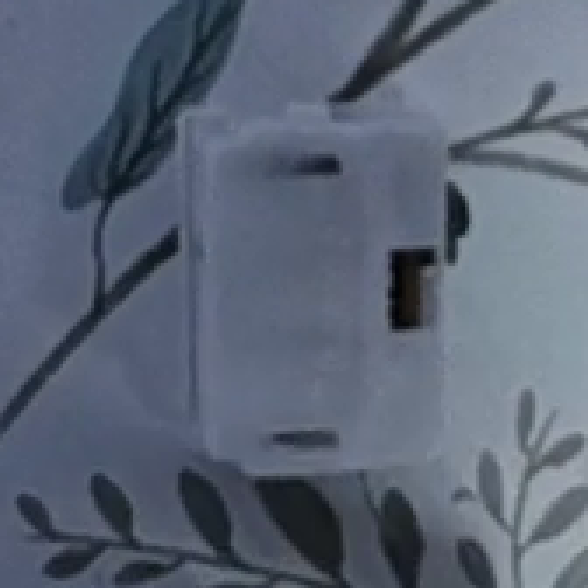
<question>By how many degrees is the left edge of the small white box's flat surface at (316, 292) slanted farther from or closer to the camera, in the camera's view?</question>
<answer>7 degrees closer</answer>
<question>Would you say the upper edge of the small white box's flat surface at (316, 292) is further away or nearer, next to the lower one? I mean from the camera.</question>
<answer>Nearer</answer>
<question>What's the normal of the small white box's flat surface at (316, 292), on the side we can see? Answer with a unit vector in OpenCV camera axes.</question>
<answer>x=0.10, y=0.25, z=-0.96</answer>
